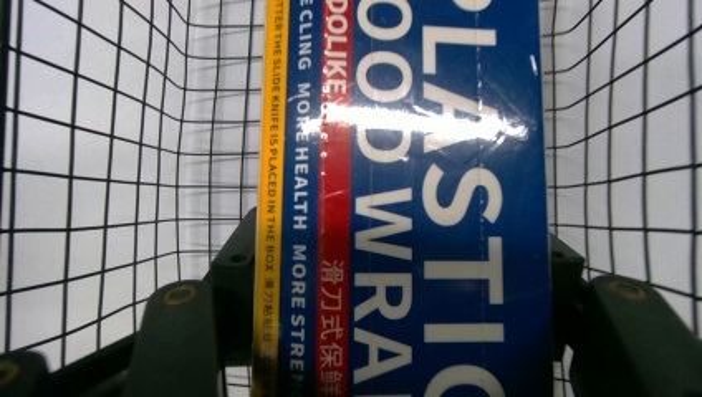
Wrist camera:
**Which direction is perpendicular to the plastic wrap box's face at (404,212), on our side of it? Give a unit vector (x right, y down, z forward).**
(0.03, -0.07, -1.00)

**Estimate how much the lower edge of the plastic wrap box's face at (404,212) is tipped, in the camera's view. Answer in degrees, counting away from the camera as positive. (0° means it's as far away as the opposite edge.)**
-2

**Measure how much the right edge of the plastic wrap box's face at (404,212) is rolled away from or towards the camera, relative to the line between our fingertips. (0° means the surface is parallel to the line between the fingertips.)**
Away by 1°

